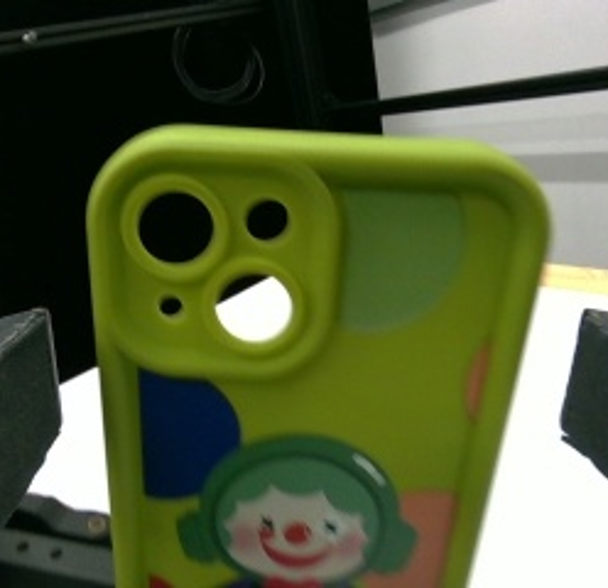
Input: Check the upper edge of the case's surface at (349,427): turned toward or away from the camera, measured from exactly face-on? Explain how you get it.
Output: Normal (right, down, forward): (0.03, 0.36, -0.93)
Result: Toward the camera
